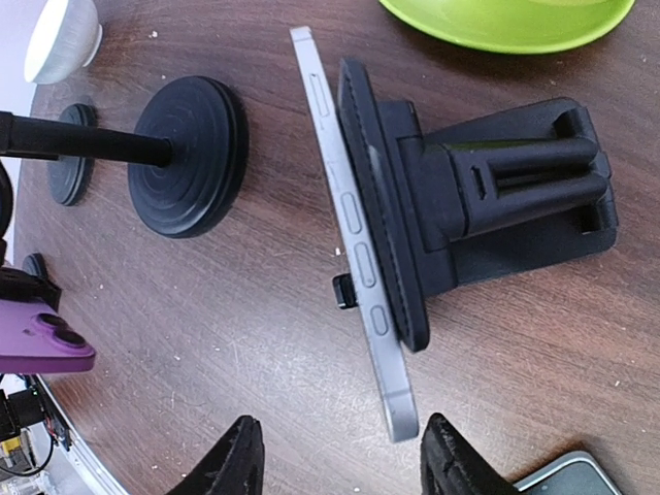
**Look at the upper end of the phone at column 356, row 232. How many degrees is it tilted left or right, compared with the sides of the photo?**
Left by 15 degrees

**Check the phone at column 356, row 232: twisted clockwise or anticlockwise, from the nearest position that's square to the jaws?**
Anticlockwise

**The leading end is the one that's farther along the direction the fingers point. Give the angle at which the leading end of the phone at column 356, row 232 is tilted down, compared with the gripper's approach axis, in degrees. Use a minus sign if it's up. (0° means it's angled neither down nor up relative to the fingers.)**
-50

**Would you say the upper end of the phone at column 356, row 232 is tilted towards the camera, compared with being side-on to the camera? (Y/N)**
N

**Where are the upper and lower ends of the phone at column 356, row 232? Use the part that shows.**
column 299, row 27 and column 407, row 439

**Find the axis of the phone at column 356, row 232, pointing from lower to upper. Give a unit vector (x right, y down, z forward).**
[-0.22, -0.94, 0.28]

